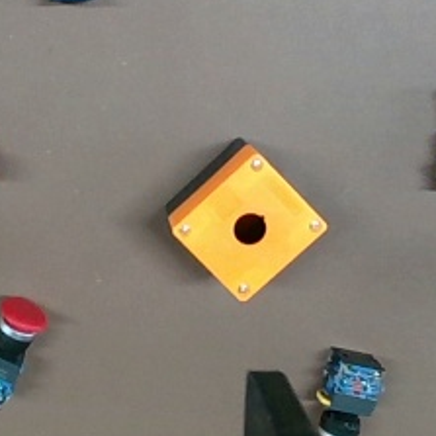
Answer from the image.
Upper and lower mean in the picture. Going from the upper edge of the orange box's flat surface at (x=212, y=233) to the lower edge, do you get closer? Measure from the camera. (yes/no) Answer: No
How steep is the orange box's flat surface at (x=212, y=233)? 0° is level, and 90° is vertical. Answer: 1 degree
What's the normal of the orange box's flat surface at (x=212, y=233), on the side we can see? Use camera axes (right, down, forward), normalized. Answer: (0.14, 0.29, -0.95)
